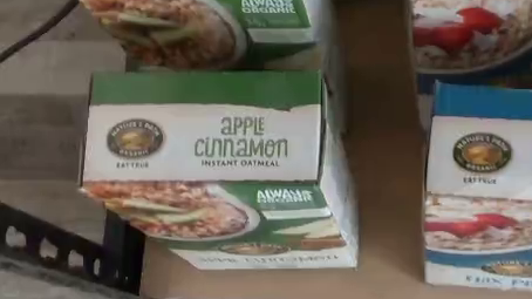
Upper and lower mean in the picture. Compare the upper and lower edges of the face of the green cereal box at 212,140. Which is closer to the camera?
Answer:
lower
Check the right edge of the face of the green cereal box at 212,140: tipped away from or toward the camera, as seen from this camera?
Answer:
toward
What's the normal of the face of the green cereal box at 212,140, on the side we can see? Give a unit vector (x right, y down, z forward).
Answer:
[-0.20, -0.38, -0.90]
